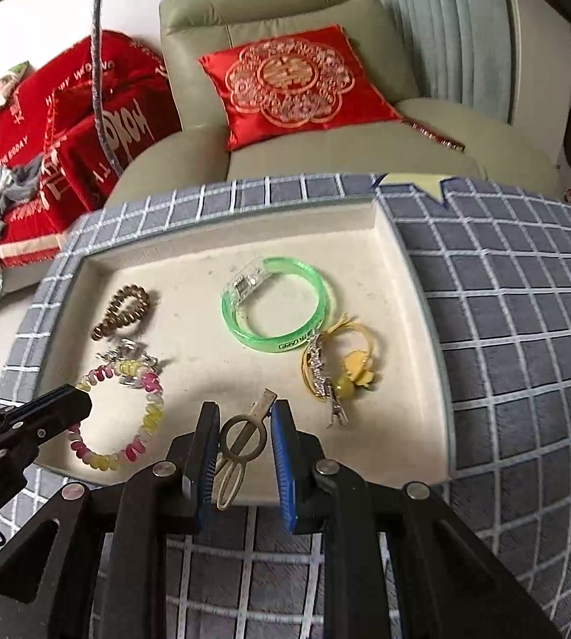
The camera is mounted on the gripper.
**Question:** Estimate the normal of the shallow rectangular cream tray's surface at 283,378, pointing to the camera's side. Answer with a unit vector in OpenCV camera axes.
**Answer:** [-0.13, -0.53, -0.84]

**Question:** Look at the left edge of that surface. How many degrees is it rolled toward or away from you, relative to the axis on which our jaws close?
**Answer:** away by 14°

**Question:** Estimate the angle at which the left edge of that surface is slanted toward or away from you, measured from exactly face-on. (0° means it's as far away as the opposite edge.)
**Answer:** away by 8°

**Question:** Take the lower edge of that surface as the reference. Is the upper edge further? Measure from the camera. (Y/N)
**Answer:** Y

